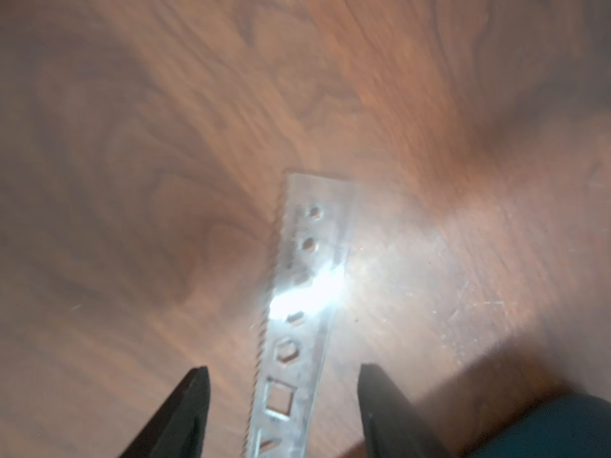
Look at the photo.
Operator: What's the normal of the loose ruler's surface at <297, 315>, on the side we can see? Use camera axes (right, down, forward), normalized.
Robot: (0.20, 0.30, -0.93)
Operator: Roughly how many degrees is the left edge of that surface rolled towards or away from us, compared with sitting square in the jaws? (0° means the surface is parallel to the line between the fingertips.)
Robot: towards by 8°
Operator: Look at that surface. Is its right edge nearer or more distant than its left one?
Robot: more distant
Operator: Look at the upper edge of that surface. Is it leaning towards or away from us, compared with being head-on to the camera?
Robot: towards
